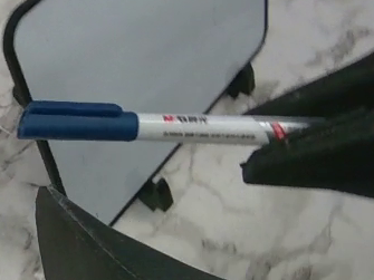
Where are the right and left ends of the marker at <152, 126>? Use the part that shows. <317, 133> and <18, 120>
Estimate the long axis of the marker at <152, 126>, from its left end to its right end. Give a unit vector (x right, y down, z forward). [0.92, 0.04, 0.38]
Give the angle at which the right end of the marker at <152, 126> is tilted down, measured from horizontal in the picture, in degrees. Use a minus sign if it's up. 2
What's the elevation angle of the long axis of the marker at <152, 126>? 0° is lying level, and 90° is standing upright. 5°
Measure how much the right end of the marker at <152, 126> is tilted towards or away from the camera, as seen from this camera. away by 20°
